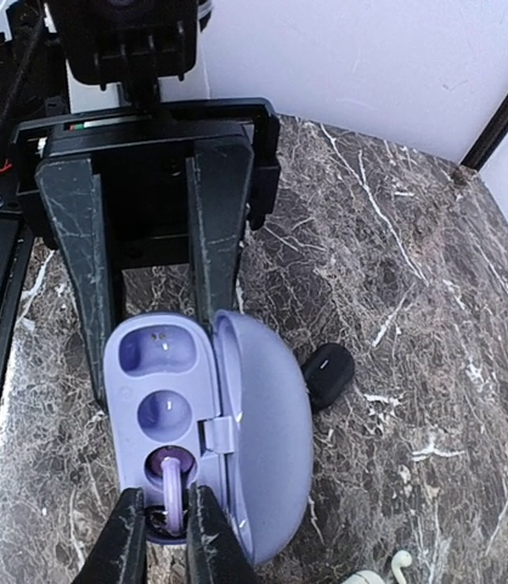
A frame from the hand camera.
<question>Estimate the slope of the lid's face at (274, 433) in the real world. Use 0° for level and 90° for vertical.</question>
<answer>23°</answer>
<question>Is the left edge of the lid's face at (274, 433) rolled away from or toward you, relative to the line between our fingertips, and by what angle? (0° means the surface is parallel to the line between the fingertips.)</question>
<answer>4° away from me</answer>
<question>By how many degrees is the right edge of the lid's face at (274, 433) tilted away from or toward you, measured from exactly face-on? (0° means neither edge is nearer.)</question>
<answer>10° away from me</answer>
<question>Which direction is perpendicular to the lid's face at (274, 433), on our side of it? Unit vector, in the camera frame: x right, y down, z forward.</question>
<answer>x=0.12, y=-0.24, z=-0.96</answer>
